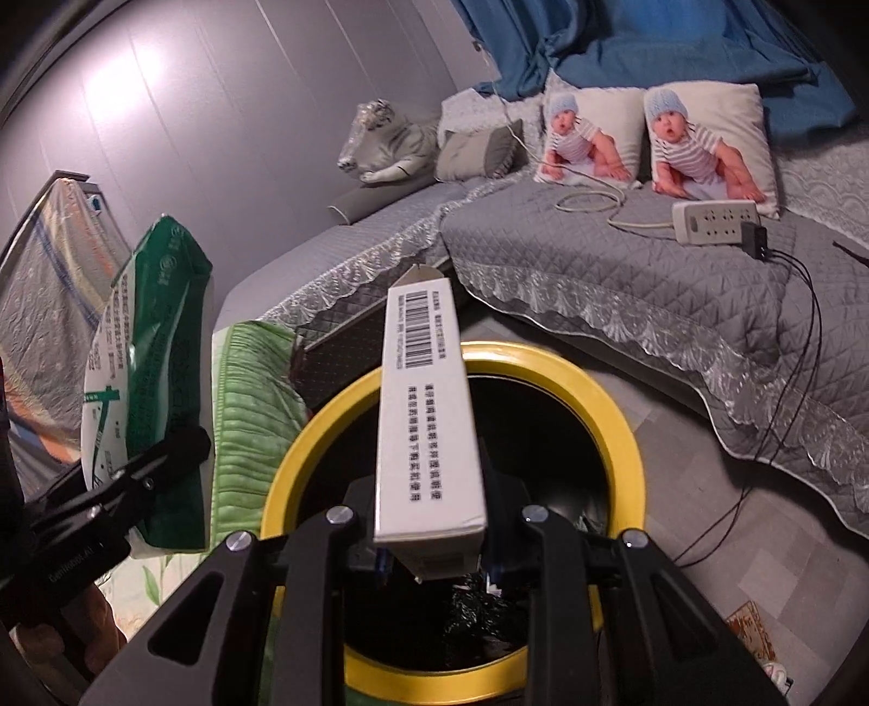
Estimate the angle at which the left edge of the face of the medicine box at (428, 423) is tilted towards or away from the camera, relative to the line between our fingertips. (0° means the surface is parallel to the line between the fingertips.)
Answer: Away by 6°
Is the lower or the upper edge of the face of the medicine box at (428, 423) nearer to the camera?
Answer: Lower
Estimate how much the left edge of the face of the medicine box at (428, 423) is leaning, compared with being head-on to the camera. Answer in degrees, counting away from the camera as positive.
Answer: 7
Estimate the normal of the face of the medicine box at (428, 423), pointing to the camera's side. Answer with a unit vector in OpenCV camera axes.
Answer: x=-0.09, y=-0.72, z=-0.69
